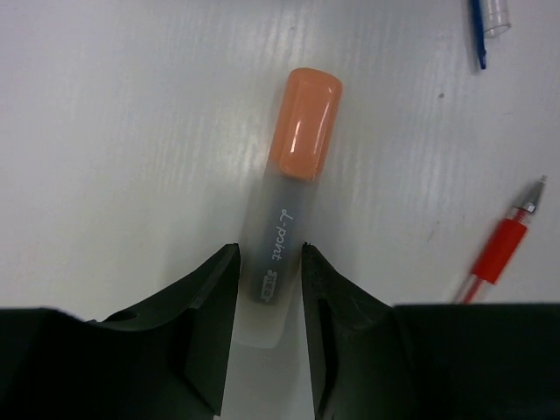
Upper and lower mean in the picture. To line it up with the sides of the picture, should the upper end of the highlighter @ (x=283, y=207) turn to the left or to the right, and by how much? turn it left by 13°
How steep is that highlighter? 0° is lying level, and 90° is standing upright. 7°
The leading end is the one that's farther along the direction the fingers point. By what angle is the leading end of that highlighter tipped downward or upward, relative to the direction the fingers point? up by 49°
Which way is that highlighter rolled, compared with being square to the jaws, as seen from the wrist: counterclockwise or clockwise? CW
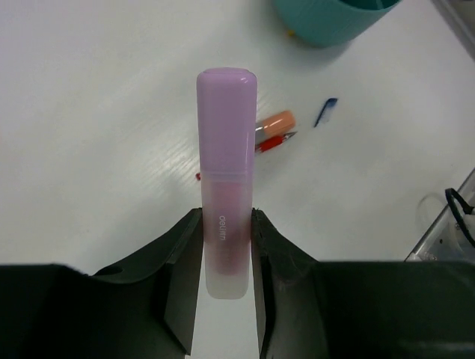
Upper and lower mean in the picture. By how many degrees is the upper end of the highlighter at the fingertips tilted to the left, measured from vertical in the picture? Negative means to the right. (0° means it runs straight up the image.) -1
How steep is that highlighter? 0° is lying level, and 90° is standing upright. 29°
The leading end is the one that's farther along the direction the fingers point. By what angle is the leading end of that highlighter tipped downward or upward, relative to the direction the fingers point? up by 66°
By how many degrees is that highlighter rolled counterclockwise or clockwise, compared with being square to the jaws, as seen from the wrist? CW by 3°
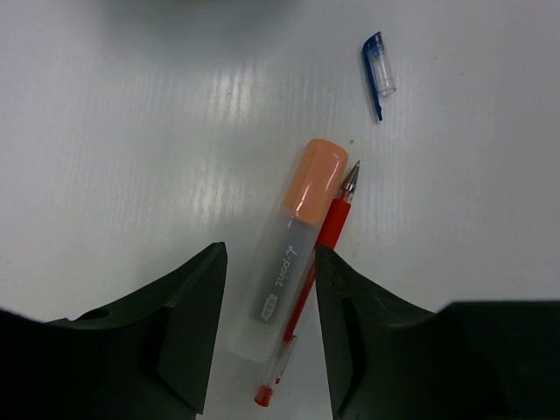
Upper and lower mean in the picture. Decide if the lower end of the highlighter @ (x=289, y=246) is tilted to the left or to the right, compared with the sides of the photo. left
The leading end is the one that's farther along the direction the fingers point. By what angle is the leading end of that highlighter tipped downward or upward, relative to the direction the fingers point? up by 42°
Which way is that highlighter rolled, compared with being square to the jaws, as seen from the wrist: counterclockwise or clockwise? CW
